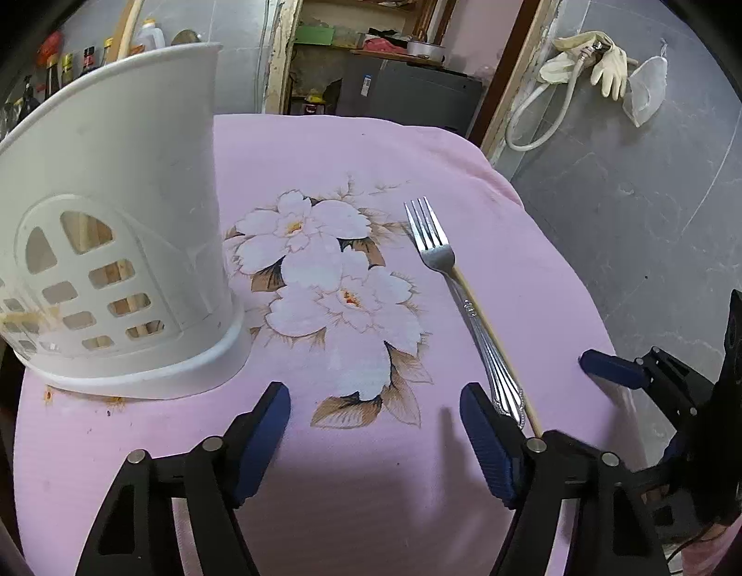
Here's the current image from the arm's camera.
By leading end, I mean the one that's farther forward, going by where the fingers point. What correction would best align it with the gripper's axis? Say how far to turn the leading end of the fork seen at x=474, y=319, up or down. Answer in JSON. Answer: {"turn": "down", "degrees": 42}
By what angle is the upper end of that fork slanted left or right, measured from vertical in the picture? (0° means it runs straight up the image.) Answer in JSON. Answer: {"direction": "left", "degrees": 26}
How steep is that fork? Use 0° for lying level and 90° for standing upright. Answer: 0°
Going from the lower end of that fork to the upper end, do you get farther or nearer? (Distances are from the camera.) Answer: Farther
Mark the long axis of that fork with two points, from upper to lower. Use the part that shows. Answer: x=408, y=201 and x=527, y=442
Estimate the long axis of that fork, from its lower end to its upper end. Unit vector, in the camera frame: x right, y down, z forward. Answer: [-0.26, -0.77, 0.59]
